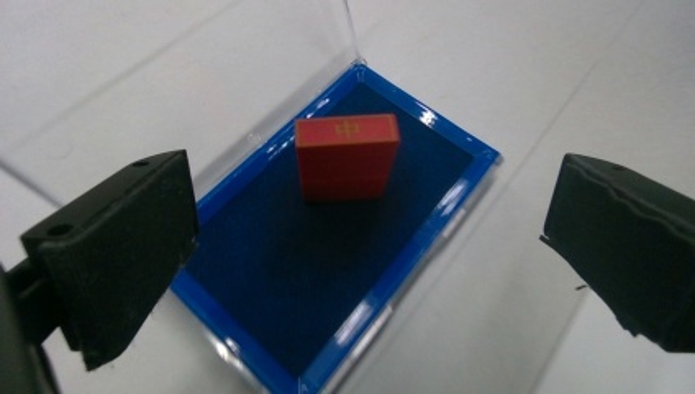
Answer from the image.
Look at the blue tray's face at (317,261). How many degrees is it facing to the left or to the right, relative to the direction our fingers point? Right by 3 degrees
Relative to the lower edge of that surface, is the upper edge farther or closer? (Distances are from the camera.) Farther
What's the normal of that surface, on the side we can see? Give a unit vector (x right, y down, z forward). x=0.04, y=-0.43, z=-0.90
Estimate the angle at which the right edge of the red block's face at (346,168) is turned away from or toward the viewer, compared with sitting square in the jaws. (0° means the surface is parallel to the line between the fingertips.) Away by 4 degrees
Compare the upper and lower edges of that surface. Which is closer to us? Upper
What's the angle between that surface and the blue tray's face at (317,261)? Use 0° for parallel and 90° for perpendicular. 89 degrees
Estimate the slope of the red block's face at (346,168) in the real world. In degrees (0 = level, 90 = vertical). 89 degrees
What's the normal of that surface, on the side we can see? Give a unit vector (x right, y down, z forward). x=0.07, y=0.89, z=-0.45
